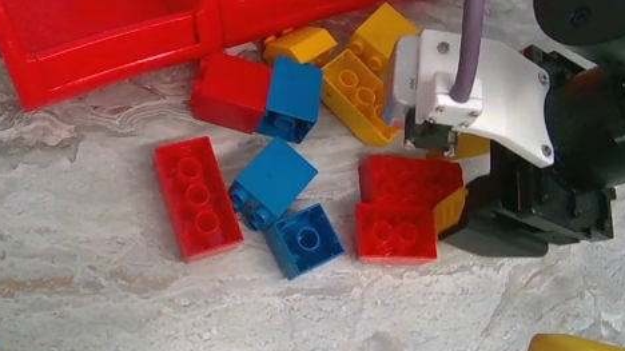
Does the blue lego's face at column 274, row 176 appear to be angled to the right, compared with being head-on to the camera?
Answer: yes
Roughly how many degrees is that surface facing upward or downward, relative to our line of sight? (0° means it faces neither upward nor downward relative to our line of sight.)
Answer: 21 degrees up
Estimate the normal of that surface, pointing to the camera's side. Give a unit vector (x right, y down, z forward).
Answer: x=0.34, y=-0.34, z=-0.88
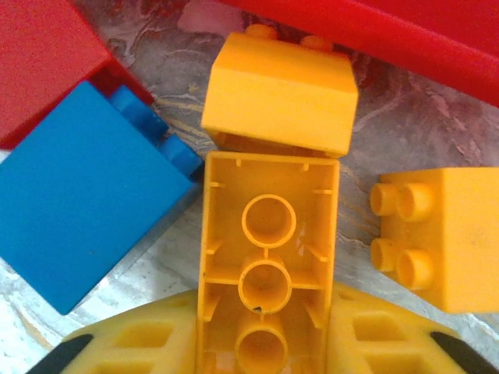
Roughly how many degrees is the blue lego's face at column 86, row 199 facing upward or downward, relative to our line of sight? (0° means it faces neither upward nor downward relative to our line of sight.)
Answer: 0 degrees
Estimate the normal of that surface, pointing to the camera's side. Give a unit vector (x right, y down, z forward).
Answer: x=0.03, y=-0.04, z=-1.00
